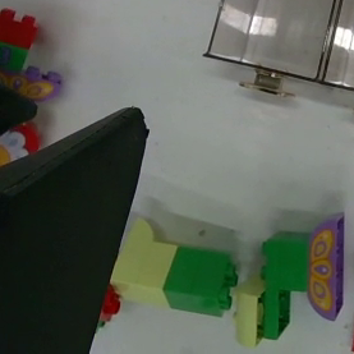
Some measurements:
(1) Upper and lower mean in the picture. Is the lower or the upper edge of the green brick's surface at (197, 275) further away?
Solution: the upper edge
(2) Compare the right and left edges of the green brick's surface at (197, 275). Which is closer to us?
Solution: the right edge
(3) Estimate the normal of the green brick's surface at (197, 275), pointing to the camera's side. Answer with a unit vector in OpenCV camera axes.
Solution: [-0.19, -0.56, -0.81]
